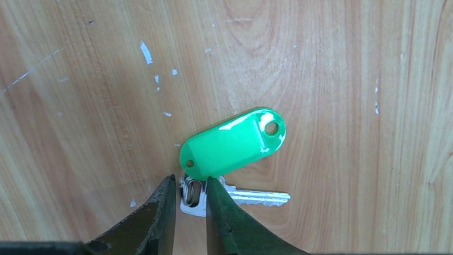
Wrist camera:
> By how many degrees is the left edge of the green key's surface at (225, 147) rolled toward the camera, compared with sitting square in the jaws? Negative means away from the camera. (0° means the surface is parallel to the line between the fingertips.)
2
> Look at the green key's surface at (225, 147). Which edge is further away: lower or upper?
the lower edge
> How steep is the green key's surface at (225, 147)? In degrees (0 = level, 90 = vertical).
3 degrees
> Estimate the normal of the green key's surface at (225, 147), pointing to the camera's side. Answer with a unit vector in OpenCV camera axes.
[0.13, 0.30, -0.95]
